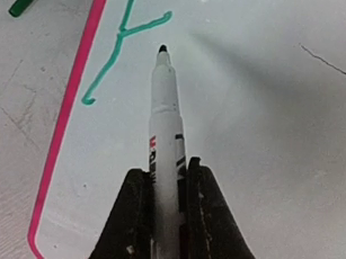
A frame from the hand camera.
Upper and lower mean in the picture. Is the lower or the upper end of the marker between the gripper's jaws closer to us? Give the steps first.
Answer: Ends: upper 162,45; lower 172,258
Axis, lower to upper (right, down, forward): x=-0.05, y=-0.68, z=0.73
Result: Lower
